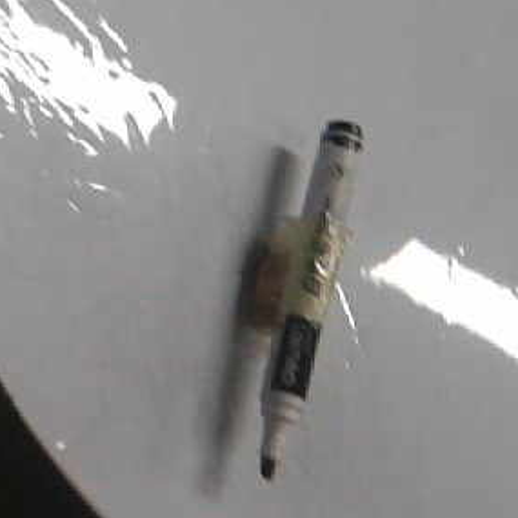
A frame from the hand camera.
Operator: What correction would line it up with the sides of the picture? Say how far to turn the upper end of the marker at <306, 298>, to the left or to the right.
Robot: turn it left by 13°
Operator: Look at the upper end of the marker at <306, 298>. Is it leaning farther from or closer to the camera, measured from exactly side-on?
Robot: farther
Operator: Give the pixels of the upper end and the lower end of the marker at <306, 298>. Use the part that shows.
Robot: <346, 121> and <265, 478>
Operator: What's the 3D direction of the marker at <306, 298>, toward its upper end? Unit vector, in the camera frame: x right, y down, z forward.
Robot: [0.23, -0.95, 0.23]
